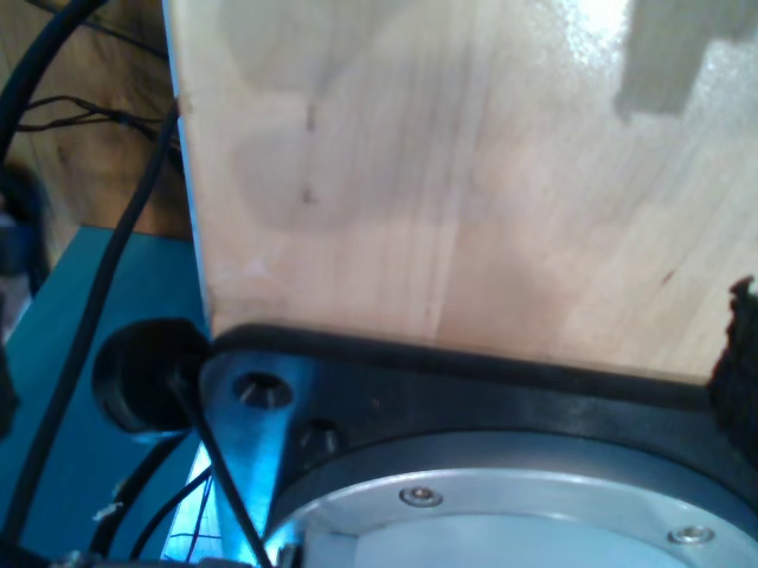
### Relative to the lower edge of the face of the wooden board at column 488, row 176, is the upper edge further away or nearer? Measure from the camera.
Nearer.

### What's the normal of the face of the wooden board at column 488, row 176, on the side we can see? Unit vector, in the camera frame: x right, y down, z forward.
x=-0.12, y=0.69, z=-0.71

